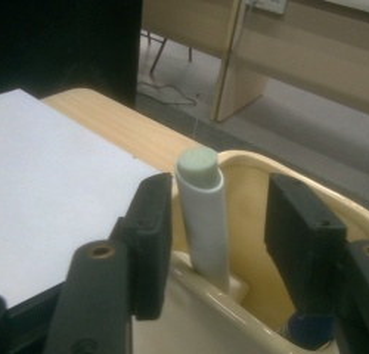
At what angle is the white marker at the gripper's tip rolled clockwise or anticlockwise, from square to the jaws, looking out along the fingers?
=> 8° anticlockwise
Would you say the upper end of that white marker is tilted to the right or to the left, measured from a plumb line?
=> To the left
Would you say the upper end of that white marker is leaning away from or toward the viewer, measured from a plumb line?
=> Away from the viewer
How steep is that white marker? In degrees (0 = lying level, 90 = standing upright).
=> 61°
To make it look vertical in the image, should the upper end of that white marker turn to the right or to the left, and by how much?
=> Turn it 7° to the right
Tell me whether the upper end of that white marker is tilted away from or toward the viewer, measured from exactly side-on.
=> Toward the viewer
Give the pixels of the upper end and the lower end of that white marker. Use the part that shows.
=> (196, 146) and (215, 295)
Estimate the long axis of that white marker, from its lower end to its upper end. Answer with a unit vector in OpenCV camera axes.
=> (-0.14, -0.95, -0.27)
